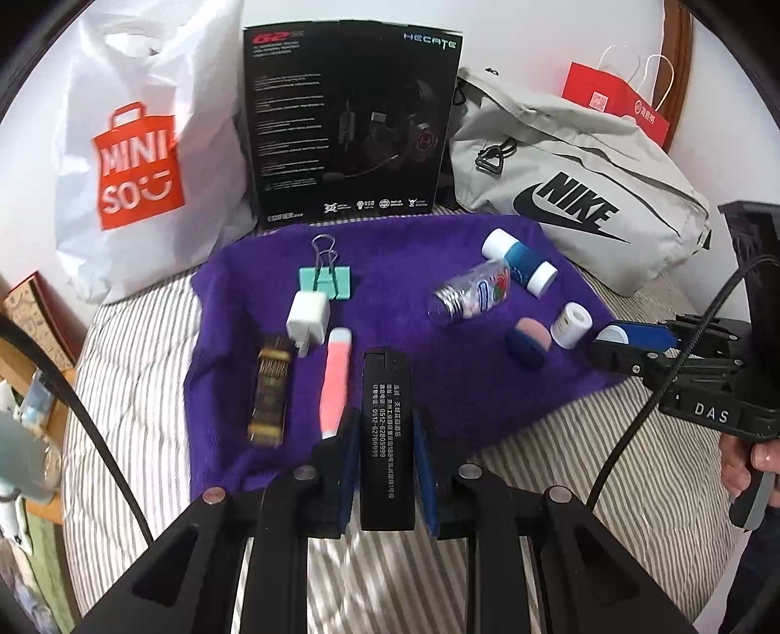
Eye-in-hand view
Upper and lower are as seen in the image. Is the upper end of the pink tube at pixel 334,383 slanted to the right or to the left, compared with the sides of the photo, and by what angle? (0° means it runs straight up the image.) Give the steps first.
Ends: upper 342,327; lower 328,438
Result: To the right by 7 deg.
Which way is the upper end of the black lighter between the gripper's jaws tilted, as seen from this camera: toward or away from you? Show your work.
Ends: upper 385,347; lower 389,531
Axis, lower to upper (right, down, forward): x=-0.03, y=-0.82, z=0.57
Result: Away from me.
